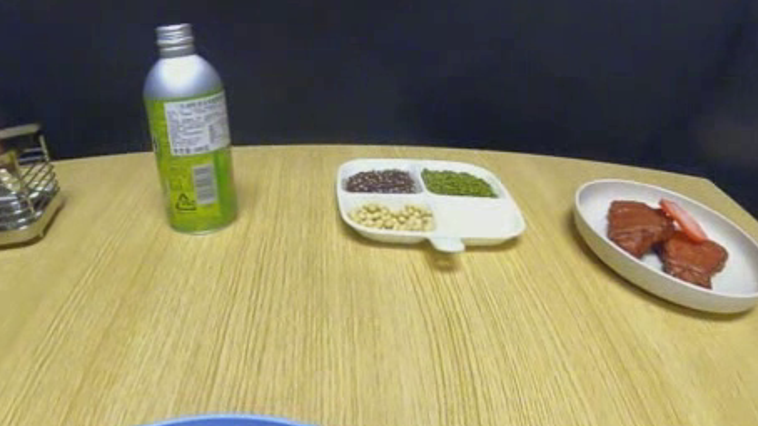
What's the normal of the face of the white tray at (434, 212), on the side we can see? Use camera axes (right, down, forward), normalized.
[0.02, -0.88, -0.47]

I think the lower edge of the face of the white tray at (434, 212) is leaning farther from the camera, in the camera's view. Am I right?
nope

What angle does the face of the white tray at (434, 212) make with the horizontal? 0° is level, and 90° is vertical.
2°

